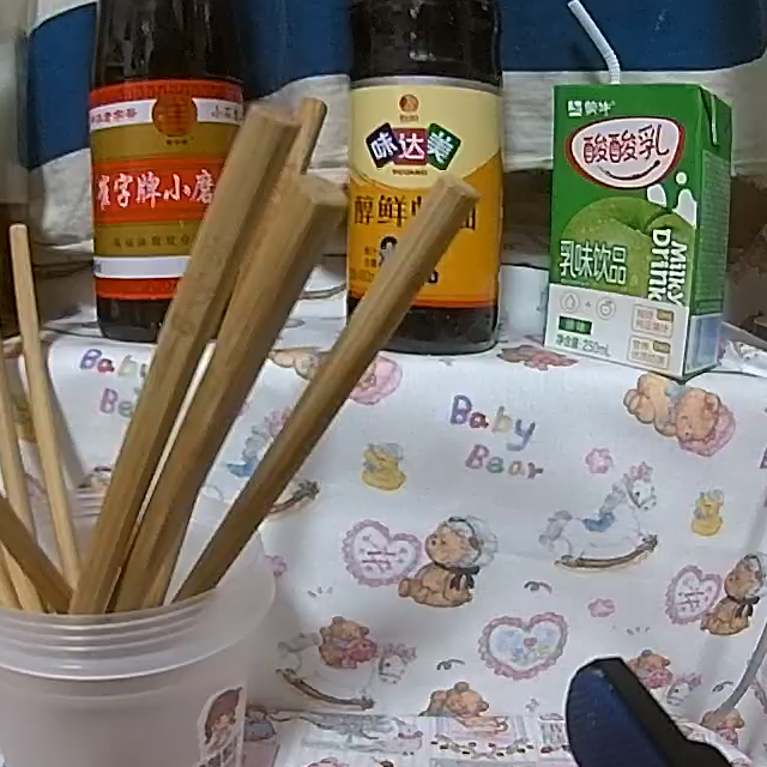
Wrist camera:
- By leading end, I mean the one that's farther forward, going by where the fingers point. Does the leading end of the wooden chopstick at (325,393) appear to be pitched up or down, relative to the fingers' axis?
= down
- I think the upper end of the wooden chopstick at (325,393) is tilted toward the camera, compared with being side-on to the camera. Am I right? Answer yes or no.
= yes
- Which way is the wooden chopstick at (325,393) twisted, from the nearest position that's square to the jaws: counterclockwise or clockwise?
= clockwise
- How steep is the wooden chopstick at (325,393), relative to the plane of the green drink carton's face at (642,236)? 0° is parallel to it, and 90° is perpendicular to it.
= 7 degrees
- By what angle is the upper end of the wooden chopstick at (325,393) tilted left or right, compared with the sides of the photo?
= right by 33 degrees
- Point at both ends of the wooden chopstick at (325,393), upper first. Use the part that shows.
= (463,181) and (186,605)
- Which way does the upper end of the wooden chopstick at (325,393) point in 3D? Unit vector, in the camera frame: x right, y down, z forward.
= (0.51, -0.73, -0.46)
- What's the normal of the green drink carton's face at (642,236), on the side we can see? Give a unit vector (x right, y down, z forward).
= (-0.70, 0.11, -0.70)
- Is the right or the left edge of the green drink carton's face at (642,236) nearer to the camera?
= right
